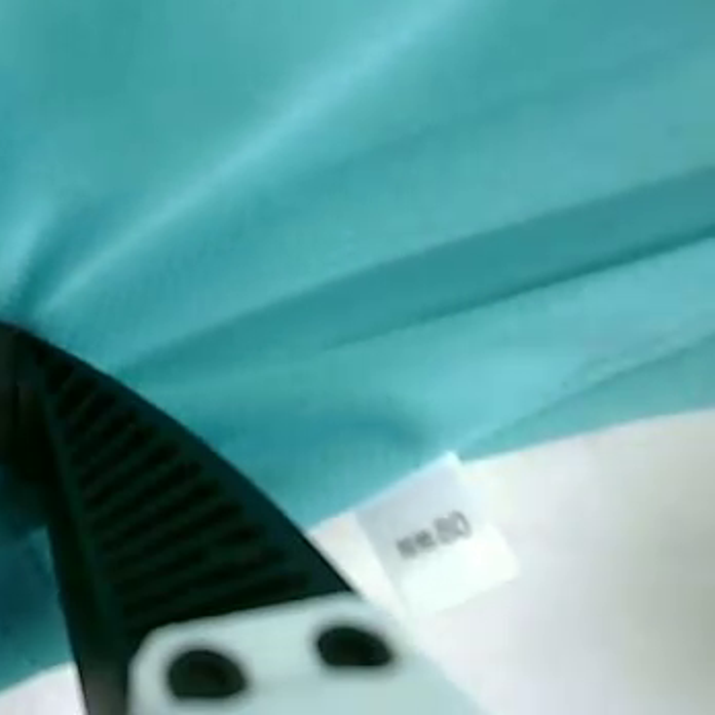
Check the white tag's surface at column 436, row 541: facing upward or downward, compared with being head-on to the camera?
down
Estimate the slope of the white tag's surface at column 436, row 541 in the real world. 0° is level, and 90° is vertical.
0 deg
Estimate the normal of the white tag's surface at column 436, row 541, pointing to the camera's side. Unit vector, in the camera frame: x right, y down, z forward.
x=0.25, y=0.47, z=-0.85
